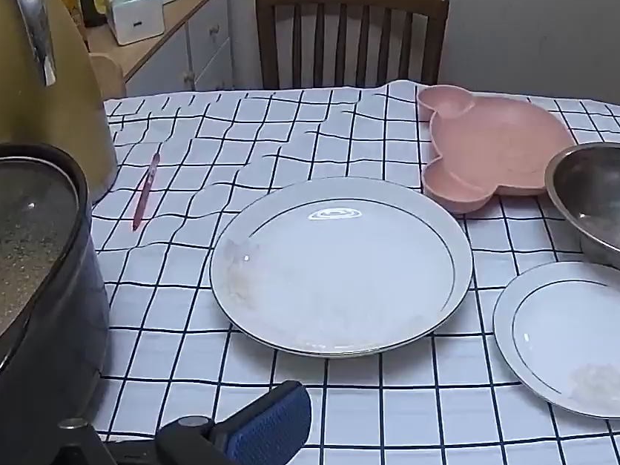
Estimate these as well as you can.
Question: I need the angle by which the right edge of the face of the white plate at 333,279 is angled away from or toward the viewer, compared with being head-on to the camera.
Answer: 3 deg toward

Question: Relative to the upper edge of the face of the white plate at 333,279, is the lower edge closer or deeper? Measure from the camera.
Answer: closer

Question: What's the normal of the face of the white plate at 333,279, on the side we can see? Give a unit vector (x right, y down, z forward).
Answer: [-0.06, -0.76, -0.65]

